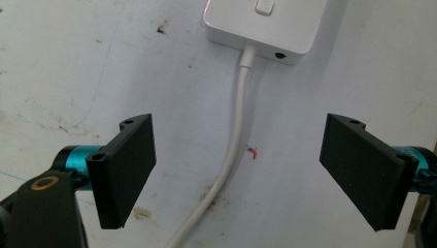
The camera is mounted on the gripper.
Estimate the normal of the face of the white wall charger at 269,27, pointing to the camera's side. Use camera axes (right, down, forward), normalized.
x=-0.04, y=-0.01, z=-1.00

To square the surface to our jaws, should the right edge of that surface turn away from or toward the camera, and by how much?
Turn it away from the camera by 2°

